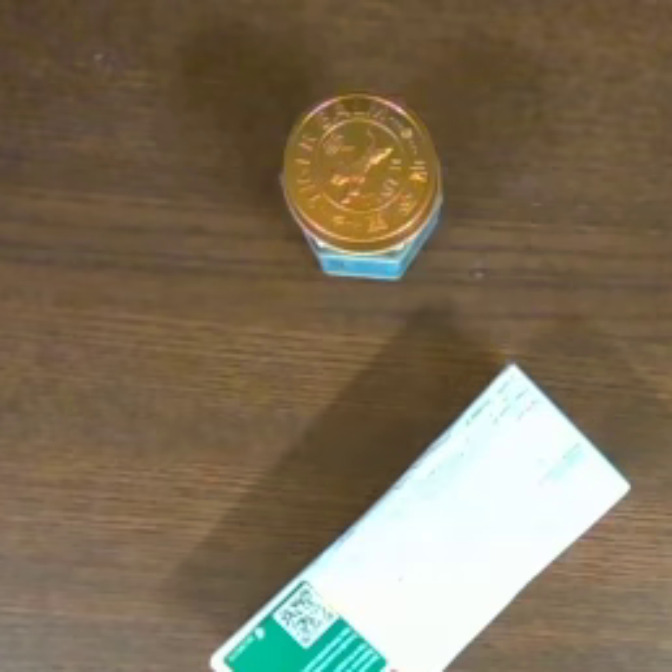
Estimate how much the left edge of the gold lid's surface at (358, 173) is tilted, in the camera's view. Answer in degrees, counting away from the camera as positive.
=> 4
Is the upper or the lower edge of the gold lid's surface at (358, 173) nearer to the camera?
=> Lower.
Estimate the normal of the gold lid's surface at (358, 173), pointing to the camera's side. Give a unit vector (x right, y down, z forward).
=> [-0.09, -0.08, -0.99]
